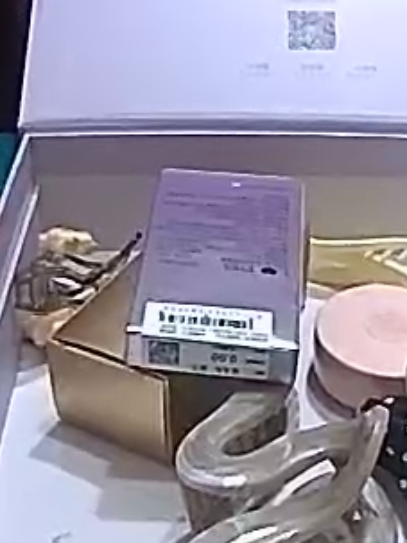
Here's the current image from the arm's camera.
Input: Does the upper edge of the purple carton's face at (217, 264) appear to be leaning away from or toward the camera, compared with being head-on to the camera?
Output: Away
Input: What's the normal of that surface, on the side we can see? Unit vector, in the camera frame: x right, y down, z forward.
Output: (0.06, -0.78, -0.62)
